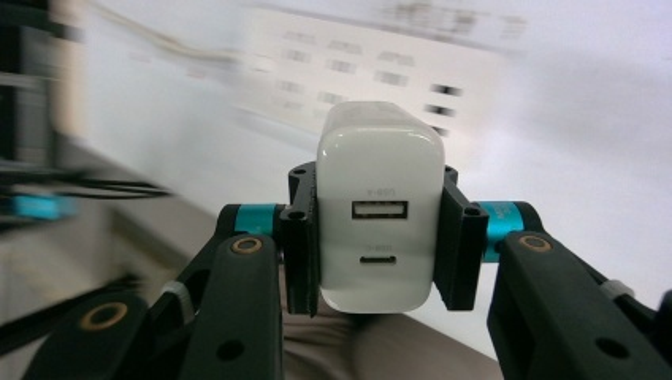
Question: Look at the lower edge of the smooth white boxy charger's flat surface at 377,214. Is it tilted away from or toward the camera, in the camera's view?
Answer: Away from the camera.

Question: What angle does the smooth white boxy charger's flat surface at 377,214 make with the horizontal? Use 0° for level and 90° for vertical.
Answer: 28 degrees.

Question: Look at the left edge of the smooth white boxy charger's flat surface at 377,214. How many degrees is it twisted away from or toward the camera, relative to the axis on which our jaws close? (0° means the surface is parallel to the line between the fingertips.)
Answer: Away from the camera by 1 degree.

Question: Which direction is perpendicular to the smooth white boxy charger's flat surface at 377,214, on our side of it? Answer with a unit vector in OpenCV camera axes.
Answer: (-0.01, 0.31, -0.95)

